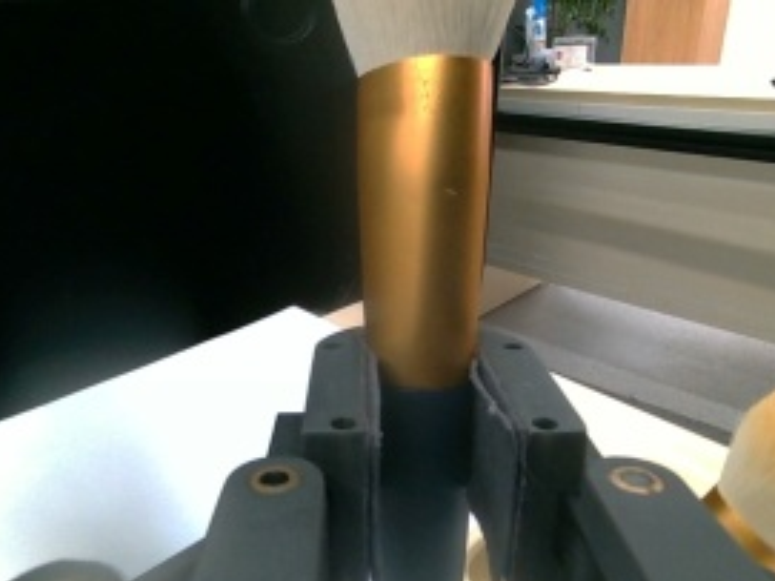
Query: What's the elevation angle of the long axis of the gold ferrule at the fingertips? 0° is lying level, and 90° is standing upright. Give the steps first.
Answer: Ends: lower 423,388; upper 427,56
Axis, upper to lower (right, down, forward): (0.01, 0.98, 0.21)
Up: (-0.06, -0.92, -0.40)
Result: 78°
